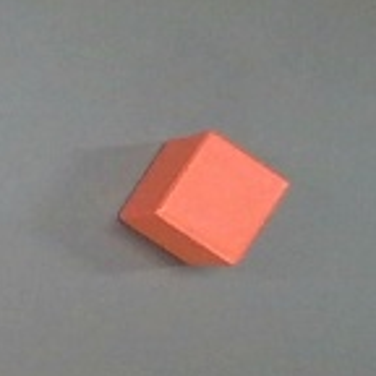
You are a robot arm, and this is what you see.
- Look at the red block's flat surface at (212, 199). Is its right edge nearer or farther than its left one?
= Farther
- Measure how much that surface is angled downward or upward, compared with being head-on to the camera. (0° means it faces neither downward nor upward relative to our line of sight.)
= Up by 1 deg
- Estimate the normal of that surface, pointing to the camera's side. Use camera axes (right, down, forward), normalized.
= [0.44, -0.02, -0.90]
